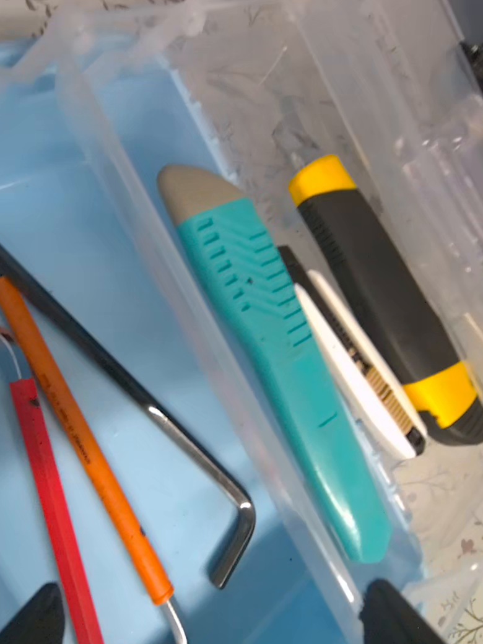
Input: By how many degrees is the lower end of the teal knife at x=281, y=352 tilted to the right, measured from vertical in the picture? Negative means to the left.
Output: 25
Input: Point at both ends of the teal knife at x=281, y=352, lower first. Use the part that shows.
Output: x=378, y=560 and x=188, y=152
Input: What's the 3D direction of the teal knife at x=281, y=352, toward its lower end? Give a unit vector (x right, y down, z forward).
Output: [0.45, 0.89, 0.04]
